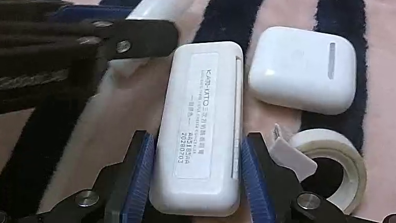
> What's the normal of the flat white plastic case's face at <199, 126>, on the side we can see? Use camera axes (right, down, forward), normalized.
(-0.20, -0.50, -0.84)
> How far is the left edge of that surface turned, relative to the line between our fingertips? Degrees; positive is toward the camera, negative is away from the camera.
-13
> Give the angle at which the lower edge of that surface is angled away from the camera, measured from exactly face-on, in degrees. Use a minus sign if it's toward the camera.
-28
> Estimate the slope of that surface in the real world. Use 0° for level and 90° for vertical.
6 deg.
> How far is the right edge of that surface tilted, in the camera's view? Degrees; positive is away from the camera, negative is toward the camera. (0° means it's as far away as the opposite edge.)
-13
